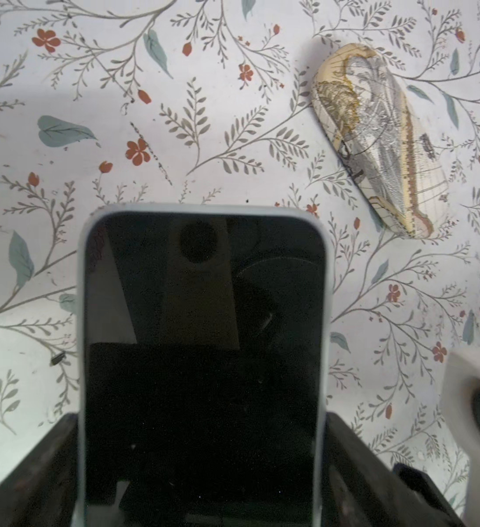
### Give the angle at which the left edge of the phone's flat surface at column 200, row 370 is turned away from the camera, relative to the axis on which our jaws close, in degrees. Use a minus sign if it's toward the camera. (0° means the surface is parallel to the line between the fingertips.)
-1

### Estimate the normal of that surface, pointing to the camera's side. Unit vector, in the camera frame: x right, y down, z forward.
x=0.14, y=0.04, z=-0.99

